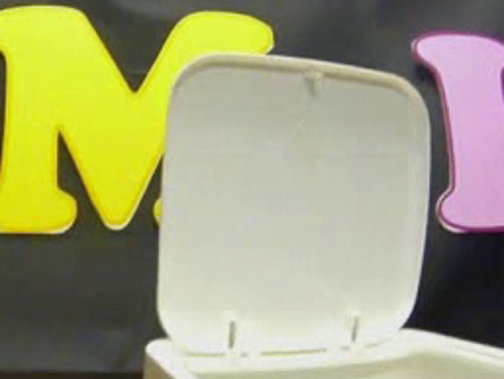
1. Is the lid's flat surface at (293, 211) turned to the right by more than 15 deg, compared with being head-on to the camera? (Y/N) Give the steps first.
Normal (right, down, forward): x=0.33, y=-0.03, z=-0.94
Result: Y
